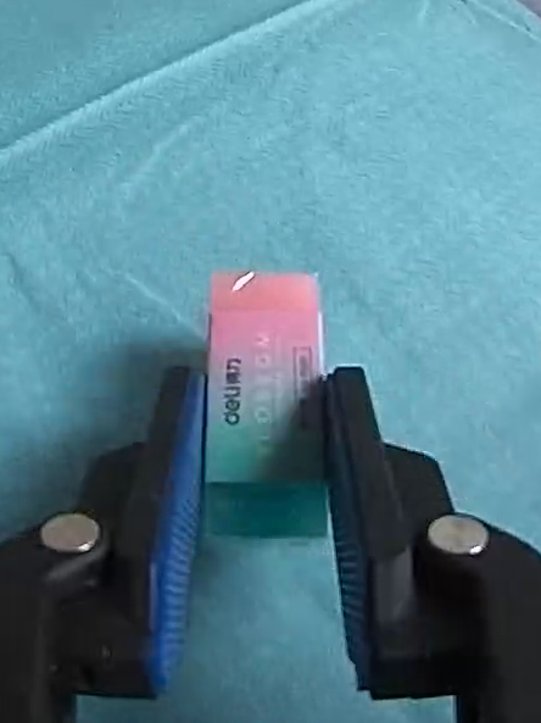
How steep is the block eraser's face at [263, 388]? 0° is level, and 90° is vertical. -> 1 degree
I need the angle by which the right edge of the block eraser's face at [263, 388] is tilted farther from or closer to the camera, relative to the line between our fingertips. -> 0 degrees
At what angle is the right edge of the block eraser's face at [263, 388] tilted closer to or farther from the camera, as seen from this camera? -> 0 degrees
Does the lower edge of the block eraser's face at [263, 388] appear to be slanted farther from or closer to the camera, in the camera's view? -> Closer
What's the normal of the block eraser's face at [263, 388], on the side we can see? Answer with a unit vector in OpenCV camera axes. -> (0.01, -0.43, -0.90)
